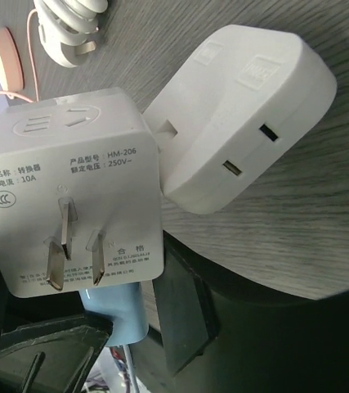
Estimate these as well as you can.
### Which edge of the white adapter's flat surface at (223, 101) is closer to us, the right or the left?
right

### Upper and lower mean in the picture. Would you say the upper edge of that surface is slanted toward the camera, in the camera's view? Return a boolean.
false

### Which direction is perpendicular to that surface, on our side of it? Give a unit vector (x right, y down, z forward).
[-0.69, -0.39, -0.60]

